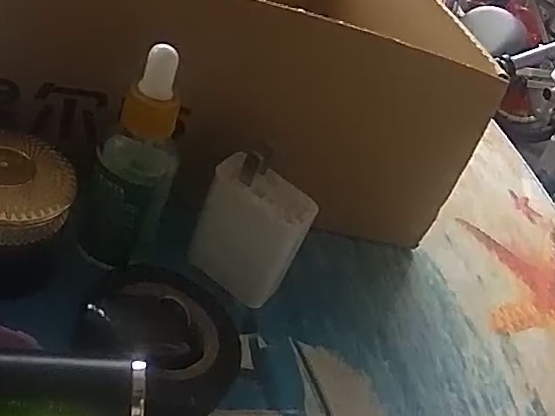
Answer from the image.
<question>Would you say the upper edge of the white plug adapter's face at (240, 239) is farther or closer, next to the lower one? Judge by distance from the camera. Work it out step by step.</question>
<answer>Normal (right, down, forward): (-0.42, 0.38, -0.82)
Result: closer</answer>
